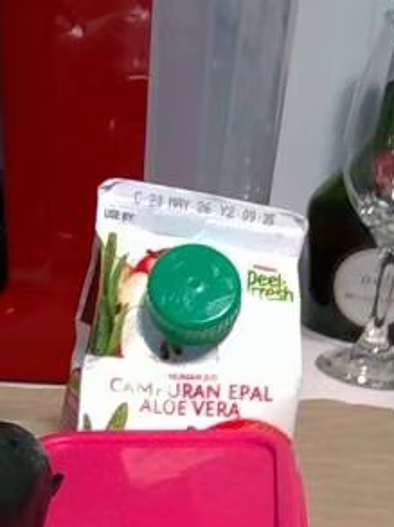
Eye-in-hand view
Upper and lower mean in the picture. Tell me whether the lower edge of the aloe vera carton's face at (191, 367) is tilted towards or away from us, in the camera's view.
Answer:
Towards.
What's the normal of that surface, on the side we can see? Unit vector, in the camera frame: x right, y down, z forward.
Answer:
[0.02, -0.31, -0.95]
